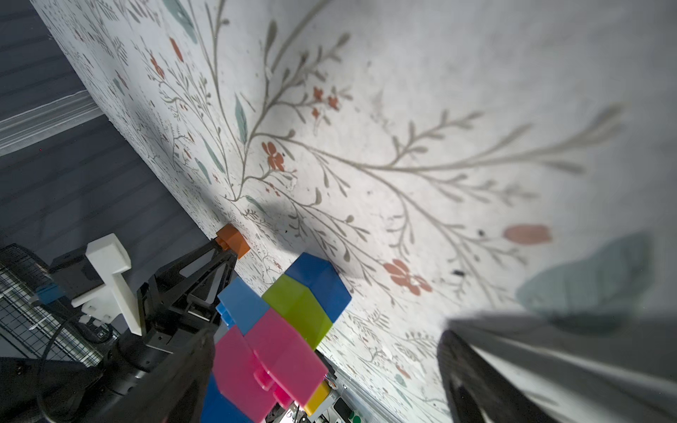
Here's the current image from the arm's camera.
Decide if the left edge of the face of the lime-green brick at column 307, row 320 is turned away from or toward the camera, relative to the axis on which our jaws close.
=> Toward
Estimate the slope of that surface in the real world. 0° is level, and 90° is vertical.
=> 89 deg
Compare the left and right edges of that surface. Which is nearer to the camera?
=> Left
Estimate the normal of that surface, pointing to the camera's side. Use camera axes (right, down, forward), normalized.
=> x=0.55, y=-0.08, z=-0.83
